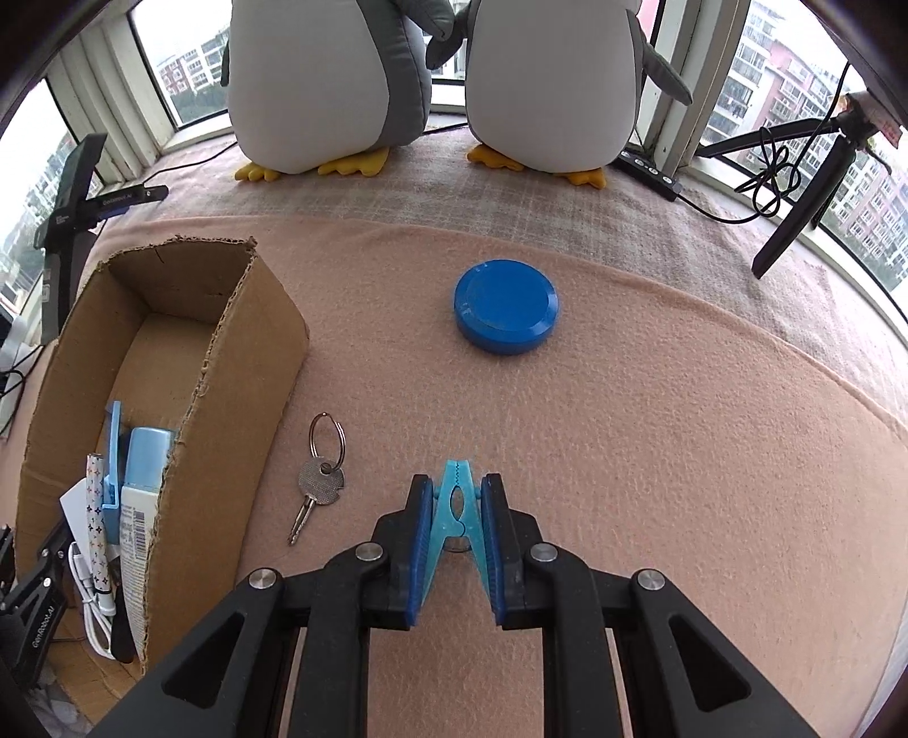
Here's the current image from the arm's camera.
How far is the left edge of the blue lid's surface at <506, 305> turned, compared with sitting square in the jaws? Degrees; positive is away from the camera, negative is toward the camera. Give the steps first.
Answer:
Normal (right, down, forward): x=-0.01, y=-0.41, z=-0.91
Line between the fingertips: x=1.00, y=0.00, z=0.01
Result: 1
